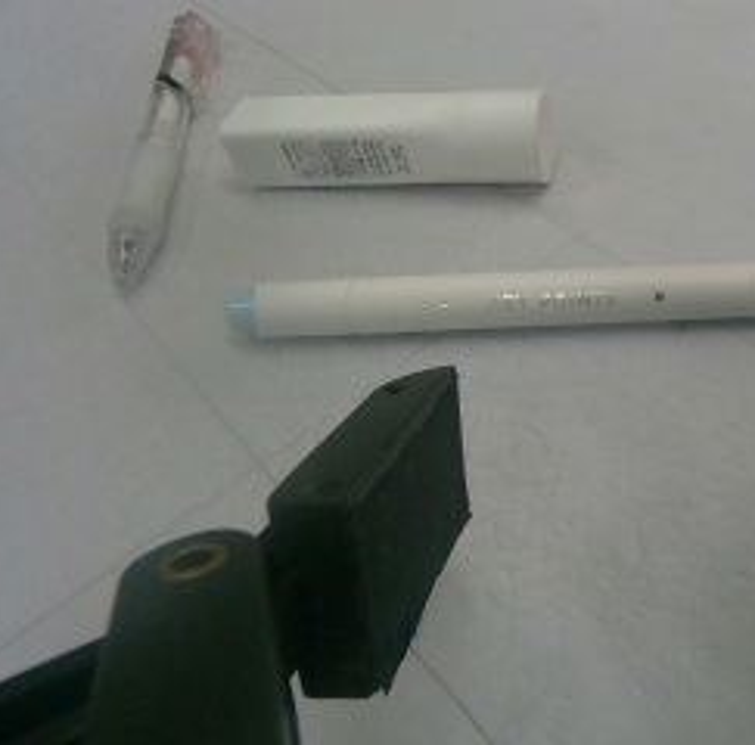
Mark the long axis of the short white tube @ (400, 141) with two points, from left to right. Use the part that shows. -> (224, 150) and (557, 133)
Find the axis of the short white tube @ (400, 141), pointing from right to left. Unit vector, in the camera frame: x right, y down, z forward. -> x=-0.89, y=0.01, z=0.45
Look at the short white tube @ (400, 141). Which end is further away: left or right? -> The left end.
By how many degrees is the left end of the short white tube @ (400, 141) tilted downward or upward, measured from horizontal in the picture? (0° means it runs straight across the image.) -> 3° downward.
